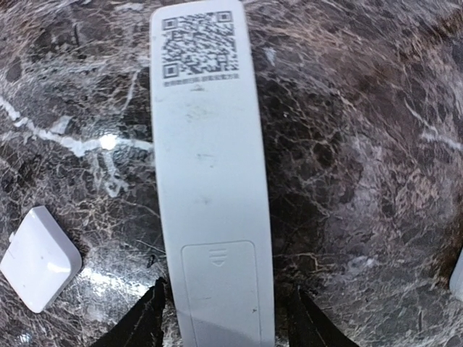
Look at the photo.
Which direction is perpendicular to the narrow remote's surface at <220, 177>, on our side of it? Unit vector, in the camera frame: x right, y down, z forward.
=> [-0.03, 0.01, -1.00]
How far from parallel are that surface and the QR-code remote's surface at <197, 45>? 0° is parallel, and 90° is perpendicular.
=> 1 deg
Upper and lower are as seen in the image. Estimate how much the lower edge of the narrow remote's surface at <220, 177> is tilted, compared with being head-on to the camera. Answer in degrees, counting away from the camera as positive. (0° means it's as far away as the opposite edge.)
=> 1
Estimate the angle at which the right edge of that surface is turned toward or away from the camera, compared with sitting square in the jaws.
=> toward the camera by 3 deg
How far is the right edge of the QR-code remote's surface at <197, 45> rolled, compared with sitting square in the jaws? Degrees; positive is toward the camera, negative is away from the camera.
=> 2
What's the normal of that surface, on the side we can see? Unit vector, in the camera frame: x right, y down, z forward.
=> [-0.02, 0.00, -1.00]
